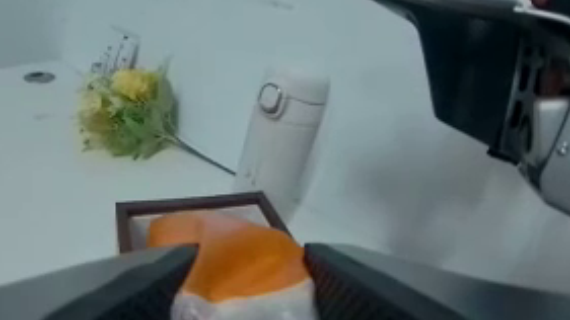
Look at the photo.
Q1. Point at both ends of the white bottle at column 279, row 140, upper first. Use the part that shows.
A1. column 300, row 69 and column 257, row 211

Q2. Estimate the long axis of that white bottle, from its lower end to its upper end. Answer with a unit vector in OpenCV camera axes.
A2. (0.26, -0.78, -0.57)

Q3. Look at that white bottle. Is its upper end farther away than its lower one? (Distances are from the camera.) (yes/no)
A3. No.

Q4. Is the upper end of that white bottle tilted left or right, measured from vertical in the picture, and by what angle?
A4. Right by 17°.

